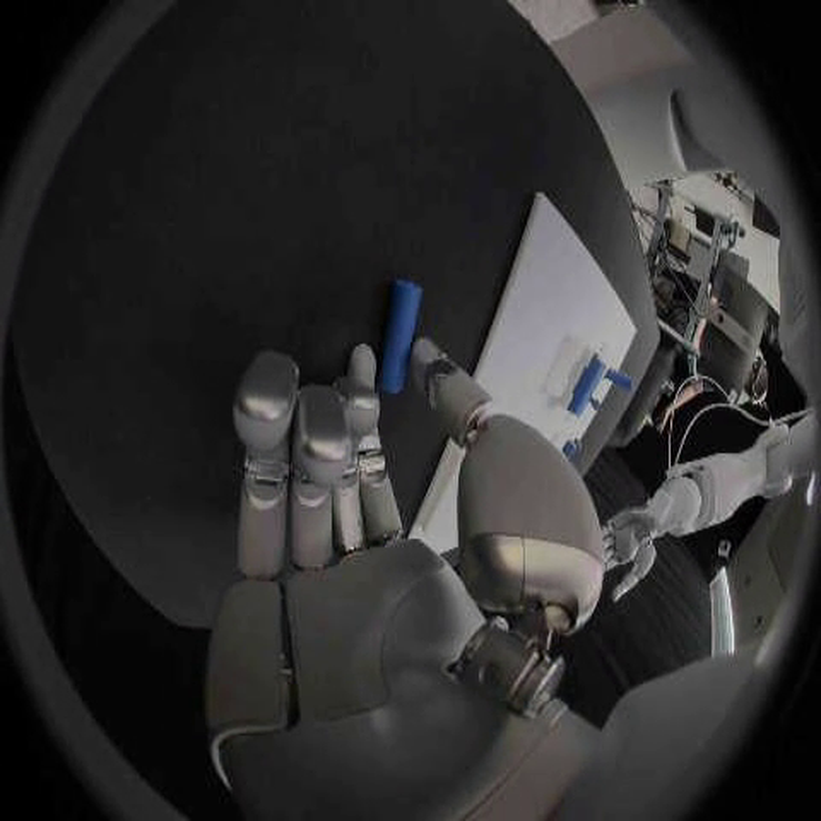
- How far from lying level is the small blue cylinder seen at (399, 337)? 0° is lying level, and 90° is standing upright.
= 1 deg.
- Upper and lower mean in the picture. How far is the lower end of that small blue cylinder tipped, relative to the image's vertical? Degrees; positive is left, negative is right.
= 9
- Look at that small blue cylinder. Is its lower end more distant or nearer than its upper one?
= More distant.
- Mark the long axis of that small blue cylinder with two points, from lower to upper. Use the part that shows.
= (389, 393) and (408, 281)
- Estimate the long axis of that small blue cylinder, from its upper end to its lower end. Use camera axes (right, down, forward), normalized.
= (-0.21, 0.80, 0.57)
